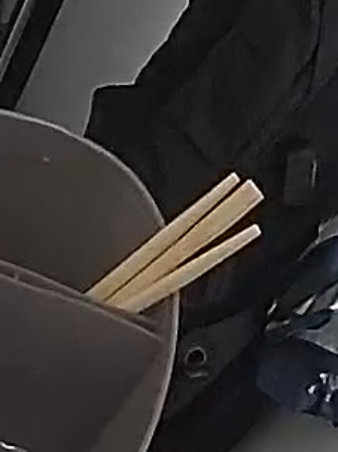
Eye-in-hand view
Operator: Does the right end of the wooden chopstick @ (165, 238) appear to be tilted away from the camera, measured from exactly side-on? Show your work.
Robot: Ends: right (237, 174); left (92, 301)
Axis, left to right (right, down, forward): x=0.76, y=-0.63, z=-0.16
Result: Nope.
